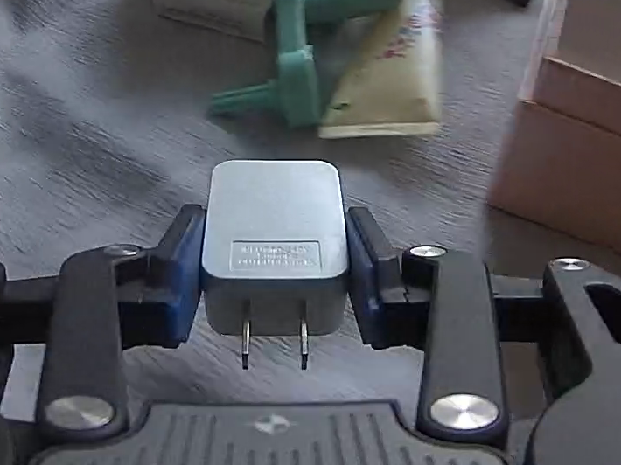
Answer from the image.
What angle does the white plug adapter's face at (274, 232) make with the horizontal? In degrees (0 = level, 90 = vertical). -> 6°
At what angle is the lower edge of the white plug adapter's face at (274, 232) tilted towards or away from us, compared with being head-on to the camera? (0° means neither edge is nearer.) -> towards us by 41°
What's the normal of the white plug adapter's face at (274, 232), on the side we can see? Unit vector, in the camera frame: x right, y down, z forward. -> x=0.03, y=-0.66, z=-0.76
